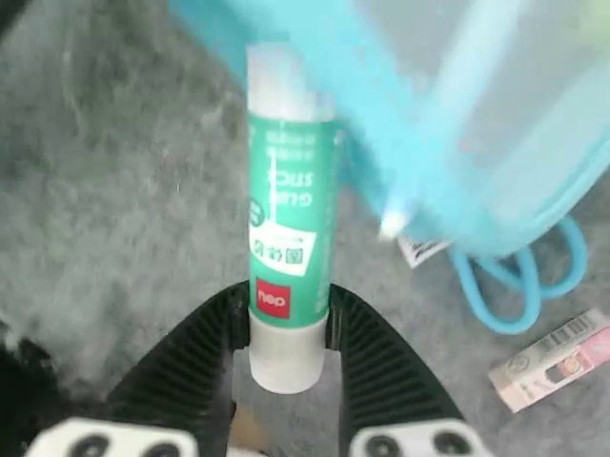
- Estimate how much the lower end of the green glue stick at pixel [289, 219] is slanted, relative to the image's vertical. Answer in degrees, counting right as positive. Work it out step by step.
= Ends: lower [290, 393]; upper [288, 42]
Result: 0
